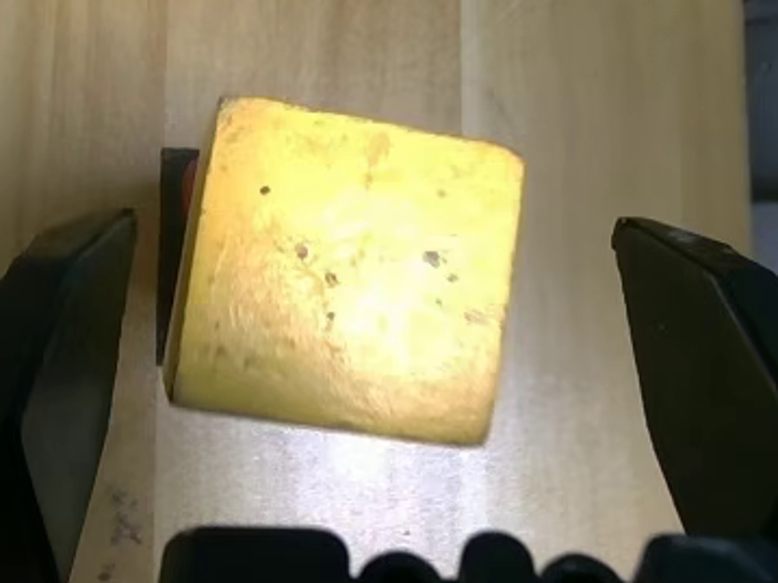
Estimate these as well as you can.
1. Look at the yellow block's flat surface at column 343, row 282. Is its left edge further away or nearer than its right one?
nearer
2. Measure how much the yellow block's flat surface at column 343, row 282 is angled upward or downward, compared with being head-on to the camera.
0°
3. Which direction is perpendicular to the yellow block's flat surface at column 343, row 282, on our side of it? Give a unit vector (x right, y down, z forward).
(0.25, 0.01, -0.97)
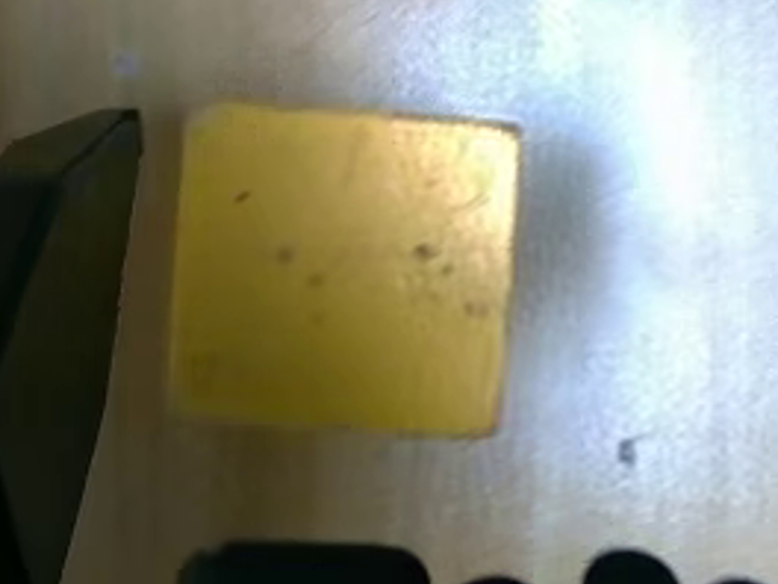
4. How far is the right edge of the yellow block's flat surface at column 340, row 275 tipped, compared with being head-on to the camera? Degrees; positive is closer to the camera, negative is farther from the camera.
6
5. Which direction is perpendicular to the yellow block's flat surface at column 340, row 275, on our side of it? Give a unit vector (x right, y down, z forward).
(-0.06, 0.09, -0.99)
